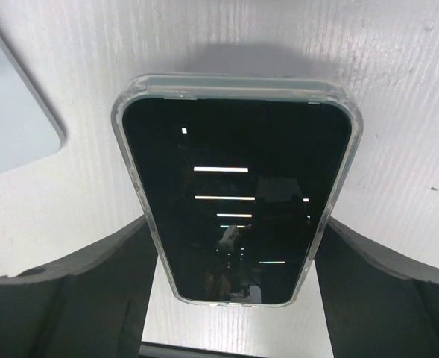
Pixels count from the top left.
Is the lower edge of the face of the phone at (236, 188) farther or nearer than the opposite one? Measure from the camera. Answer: Farther.
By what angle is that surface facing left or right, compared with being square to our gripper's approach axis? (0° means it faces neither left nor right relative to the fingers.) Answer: Left by 2°.
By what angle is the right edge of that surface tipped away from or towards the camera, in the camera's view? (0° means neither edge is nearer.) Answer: Towards by 3°.
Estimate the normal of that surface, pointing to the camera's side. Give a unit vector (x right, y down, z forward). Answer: (-0.08, 0.66, -0.75)
